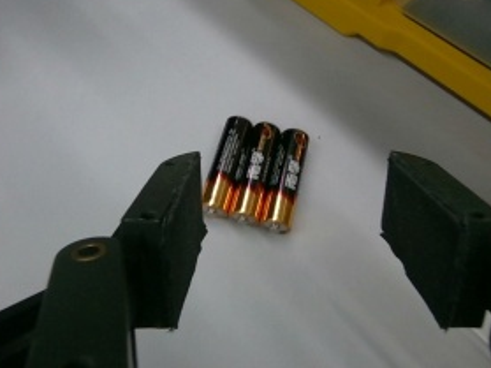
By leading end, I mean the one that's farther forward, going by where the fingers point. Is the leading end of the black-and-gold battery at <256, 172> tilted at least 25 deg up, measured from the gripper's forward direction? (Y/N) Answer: Y
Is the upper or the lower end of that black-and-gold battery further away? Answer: upper
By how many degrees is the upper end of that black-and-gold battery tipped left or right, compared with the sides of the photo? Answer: 14 deg right
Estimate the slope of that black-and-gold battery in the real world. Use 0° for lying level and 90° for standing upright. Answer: 5 deg
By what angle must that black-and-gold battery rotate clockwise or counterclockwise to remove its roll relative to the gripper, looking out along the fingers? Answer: turn it 16 deg counterclockwise
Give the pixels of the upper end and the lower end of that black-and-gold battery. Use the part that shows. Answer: <268, 122> and <244, 222>
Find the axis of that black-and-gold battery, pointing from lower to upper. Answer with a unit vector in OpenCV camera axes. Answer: (0.23, -0.91, 0.35)
